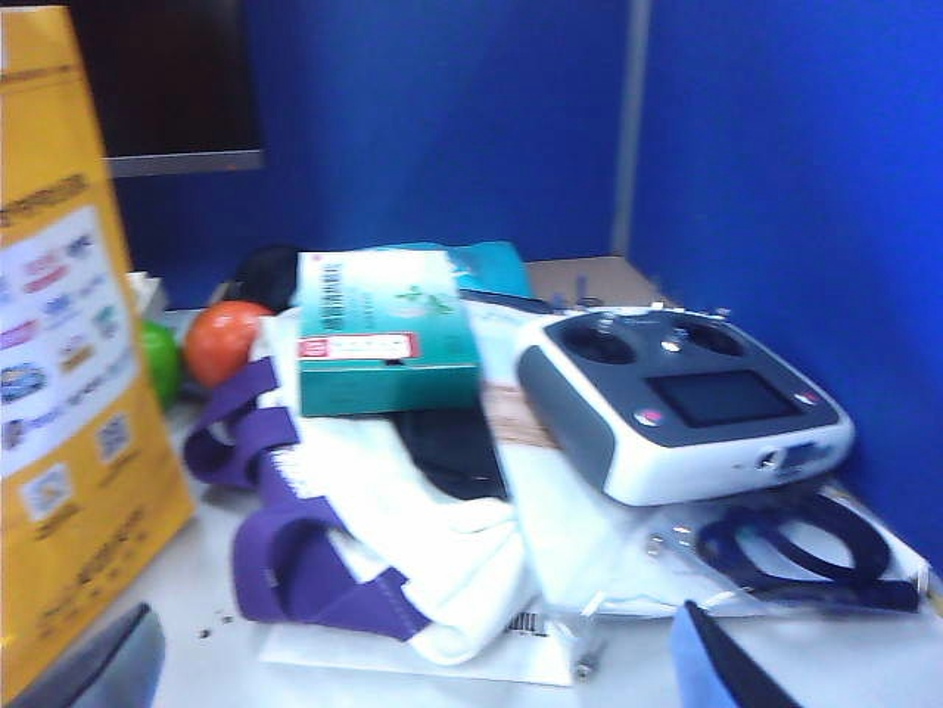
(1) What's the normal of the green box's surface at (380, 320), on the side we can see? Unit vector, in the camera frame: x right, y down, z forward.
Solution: x=0.10, y=-0.81, z=-0.58
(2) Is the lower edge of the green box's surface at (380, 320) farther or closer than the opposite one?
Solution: Closer.
